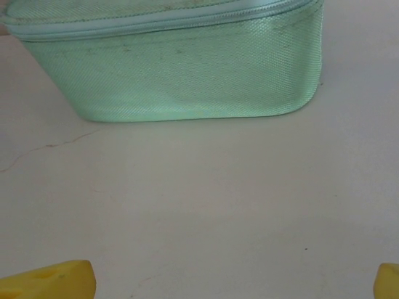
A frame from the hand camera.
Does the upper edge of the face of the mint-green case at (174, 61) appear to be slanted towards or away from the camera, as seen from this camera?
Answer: Towards
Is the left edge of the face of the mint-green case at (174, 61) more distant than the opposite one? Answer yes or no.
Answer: Yes
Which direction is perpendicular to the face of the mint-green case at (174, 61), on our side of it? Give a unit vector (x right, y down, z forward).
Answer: x=-0.17, y=0.76, z=-0.63
